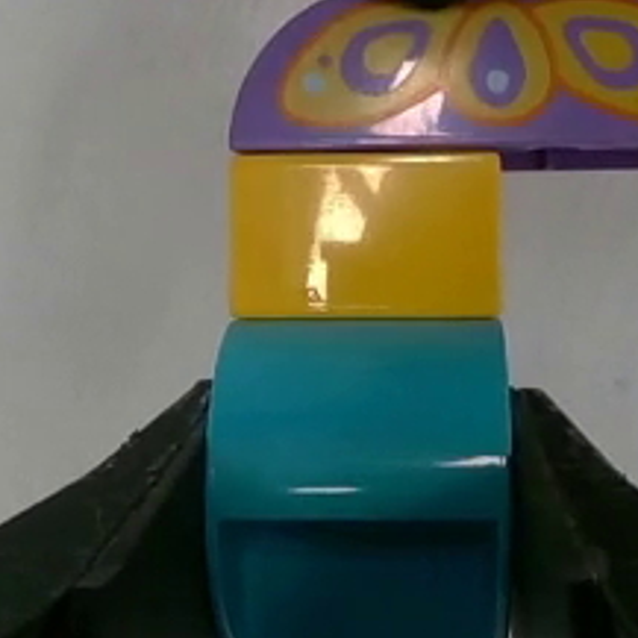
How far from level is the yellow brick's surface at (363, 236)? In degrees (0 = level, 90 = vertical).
5°
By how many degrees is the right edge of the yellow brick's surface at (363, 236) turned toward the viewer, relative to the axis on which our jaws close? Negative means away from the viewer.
2
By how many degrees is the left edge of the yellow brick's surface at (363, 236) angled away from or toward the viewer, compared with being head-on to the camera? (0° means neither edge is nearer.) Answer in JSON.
{"direction": "away", "degrees": 4}
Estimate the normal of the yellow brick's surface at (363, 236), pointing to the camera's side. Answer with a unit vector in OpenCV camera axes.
(-0.11, 0.05, -0.99)
